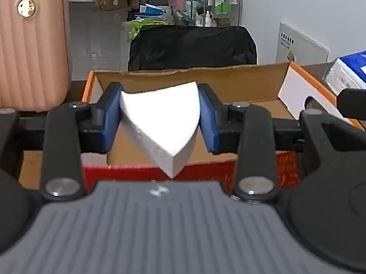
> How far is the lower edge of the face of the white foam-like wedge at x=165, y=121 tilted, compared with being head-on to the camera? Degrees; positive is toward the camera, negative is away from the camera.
32
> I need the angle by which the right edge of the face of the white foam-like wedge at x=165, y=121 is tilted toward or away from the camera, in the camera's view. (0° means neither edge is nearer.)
1° away from the camera
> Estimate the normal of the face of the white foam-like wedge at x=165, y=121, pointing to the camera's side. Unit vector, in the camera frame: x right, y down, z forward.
(0.05, -0.49, -0.87)
